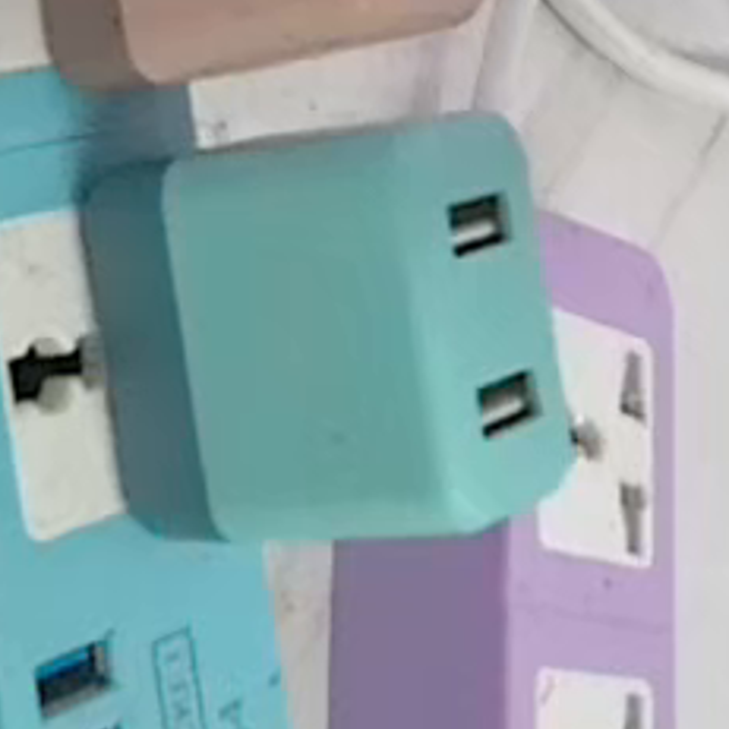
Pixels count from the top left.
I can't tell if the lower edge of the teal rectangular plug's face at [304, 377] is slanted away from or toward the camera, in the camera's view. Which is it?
away
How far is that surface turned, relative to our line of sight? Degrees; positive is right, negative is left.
-34
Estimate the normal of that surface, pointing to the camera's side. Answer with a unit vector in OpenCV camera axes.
[-0.53, 0.18, -0.83]
